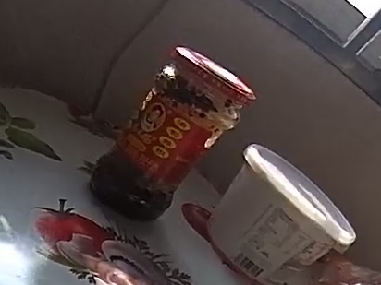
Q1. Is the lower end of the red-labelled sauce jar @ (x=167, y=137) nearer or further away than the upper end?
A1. further away

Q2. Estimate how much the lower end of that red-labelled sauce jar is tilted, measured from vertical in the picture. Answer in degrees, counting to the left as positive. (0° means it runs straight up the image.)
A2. 35

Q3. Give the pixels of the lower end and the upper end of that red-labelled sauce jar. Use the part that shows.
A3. (x=118, y=211) and (x=218, y=65)

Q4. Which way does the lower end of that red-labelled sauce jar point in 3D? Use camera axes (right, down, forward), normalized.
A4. [-0.54, 0.80, 0.25]

